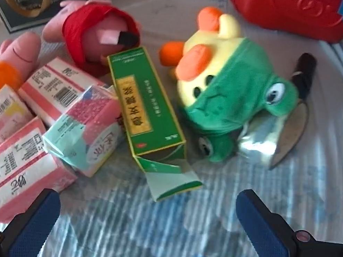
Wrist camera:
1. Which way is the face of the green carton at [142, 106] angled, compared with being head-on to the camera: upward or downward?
Up
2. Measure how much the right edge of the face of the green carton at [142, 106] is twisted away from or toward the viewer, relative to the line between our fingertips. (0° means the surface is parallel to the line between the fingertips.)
4° toward
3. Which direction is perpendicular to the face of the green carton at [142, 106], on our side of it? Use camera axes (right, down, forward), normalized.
[0.03, -0.48, -0.88]
